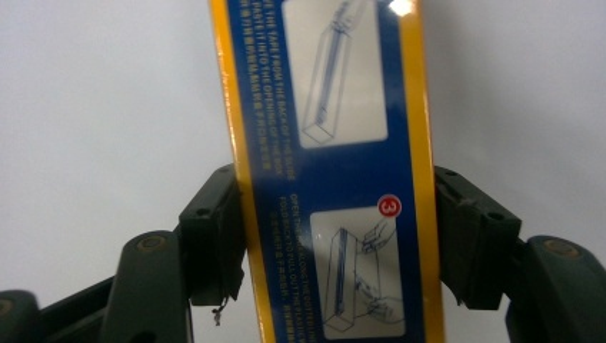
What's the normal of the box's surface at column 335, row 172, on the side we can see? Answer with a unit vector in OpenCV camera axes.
x=-0.05, y=0.11, z=-0.99

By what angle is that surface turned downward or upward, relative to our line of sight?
7 degrees downward

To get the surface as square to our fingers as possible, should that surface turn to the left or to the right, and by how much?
turn it 3 degrees to the right

